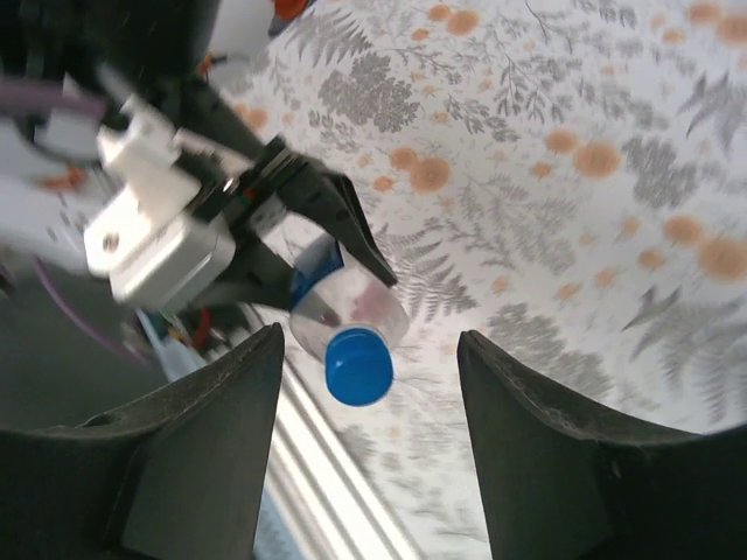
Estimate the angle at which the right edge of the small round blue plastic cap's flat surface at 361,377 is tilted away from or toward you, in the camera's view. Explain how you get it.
Normal (right, down, forward): [0.07, 0.24, -0.97]
Result: 3° away from me

